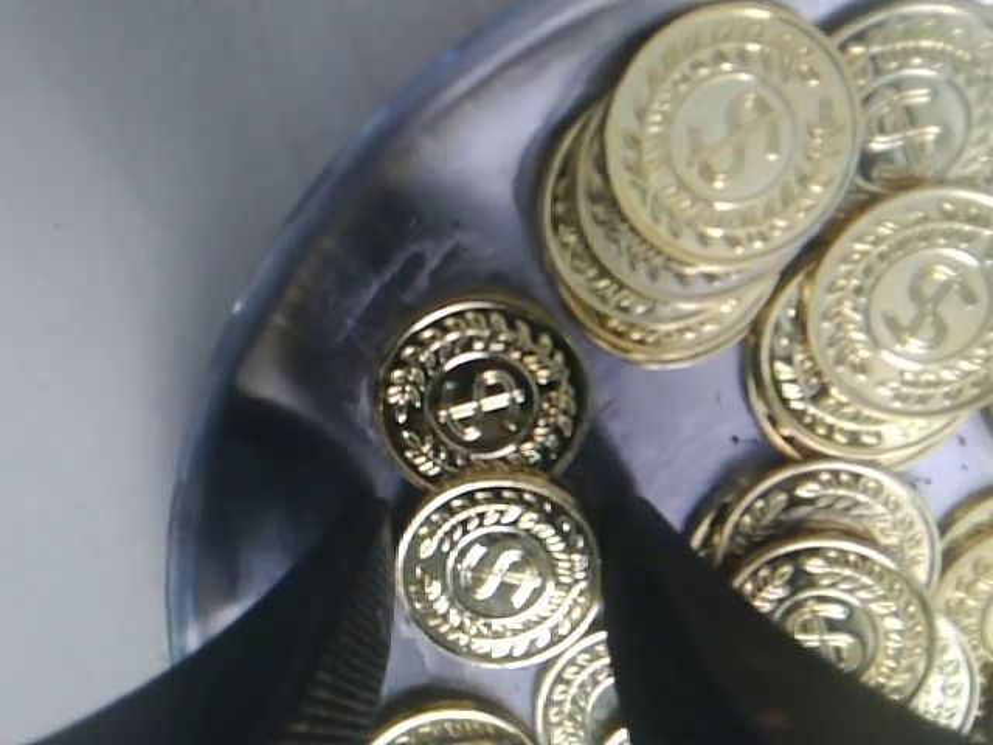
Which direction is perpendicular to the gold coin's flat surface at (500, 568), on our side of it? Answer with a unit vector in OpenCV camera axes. (0.02, 0.29, -0.96)
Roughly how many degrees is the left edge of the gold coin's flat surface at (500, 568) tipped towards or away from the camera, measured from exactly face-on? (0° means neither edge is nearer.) 2° towards the camera.
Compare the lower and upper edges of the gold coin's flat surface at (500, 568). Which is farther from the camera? The lower edge.
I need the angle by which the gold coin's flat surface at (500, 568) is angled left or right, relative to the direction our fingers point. 0°.
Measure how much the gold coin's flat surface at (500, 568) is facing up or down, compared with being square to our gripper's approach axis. 6° up.
